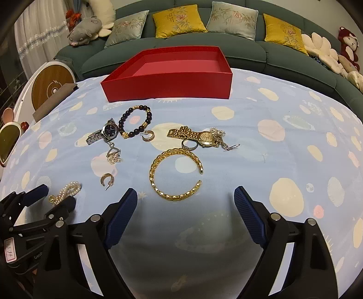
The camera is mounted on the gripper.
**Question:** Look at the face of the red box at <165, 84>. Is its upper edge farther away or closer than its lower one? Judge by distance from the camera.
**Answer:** closer

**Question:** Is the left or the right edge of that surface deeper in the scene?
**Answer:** left

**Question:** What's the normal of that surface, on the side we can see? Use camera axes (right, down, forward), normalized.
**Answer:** (-0.13, 0.80, -0.59)

